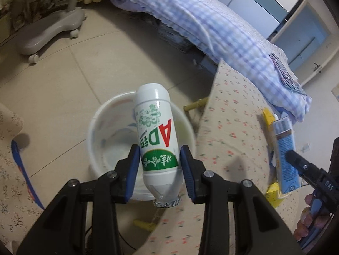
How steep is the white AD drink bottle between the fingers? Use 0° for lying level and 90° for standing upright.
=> 7°.
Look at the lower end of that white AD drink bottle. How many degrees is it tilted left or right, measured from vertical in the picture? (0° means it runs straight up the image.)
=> Right by 8°.
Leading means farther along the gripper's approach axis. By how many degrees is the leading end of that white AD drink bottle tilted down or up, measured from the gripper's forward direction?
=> Up by 58°.
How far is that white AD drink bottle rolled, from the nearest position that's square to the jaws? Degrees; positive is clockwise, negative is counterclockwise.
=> -9
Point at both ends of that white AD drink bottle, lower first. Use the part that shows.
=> (167, 207) and (150, 83)
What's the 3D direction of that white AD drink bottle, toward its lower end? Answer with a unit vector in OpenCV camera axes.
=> (0.15, 0.97, -0.18)
